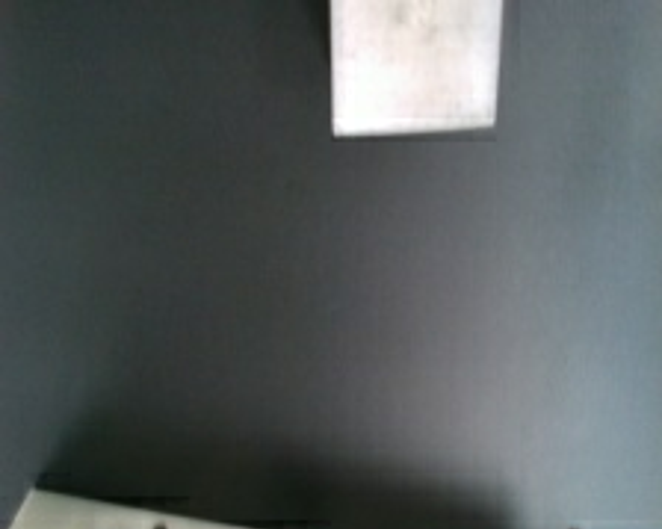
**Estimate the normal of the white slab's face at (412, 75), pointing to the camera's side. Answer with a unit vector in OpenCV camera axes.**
[-0.02, 0.32, -0.95]

